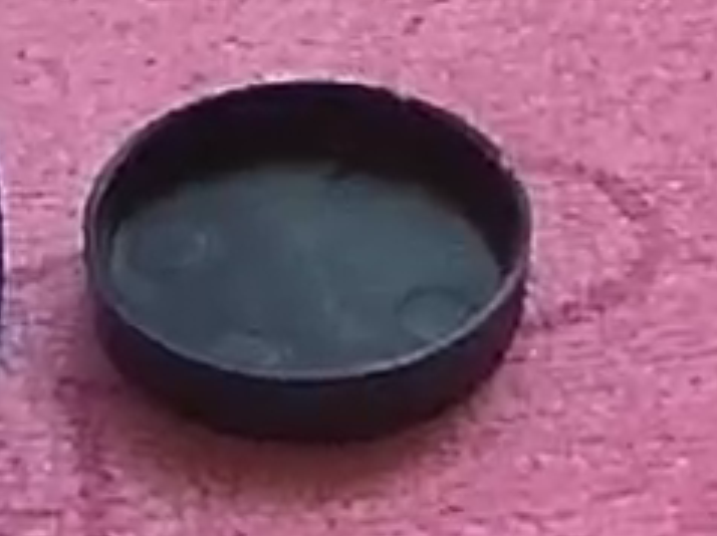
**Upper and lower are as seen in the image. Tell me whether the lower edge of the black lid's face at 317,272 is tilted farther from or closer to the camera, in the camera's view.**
closer

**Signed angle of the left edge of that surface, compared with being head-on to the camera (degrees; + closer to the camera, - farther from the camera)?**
-1

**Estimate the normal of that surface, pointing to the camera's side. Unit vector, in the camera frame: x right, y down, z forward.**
(0.00, -0.73, -0.69)

